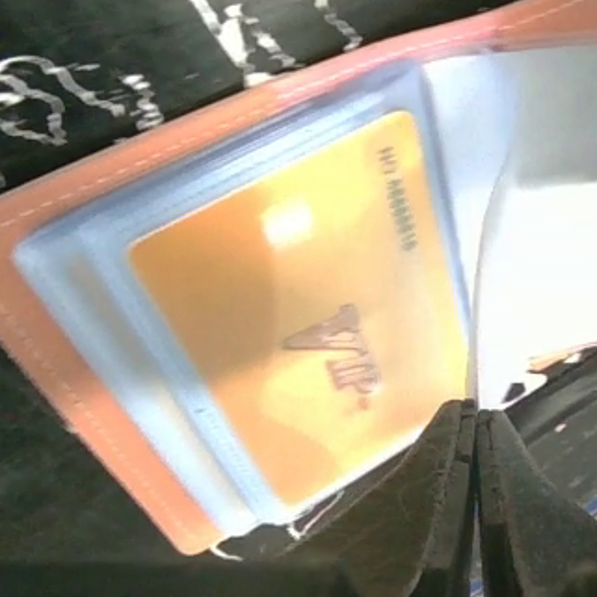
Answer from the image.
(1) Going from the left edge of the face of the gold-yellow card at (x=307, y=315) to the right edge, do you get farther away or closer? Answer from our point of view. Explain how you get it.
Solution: Normal (right, down, forward): [0.38, 0.53, -0.76]
Result: Farther away.
